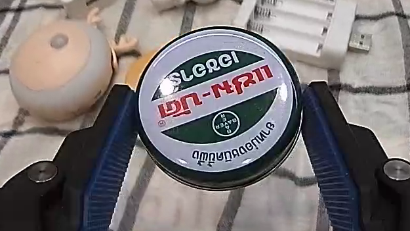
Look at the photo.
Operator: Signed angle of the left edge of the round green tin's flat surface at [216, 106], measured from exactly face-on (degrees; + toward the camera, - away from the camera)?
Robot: -6
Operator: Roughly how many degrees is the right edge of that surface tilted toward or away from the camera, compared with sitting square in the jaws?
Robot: toward by 6°
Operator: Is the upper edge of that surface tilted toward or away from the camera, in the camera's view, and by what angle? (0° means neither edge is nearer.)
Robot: away by 19°
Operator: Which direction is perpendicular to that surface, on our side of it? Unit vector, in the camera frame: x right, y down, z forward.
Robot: (-0.12, -0.30, -0.95)
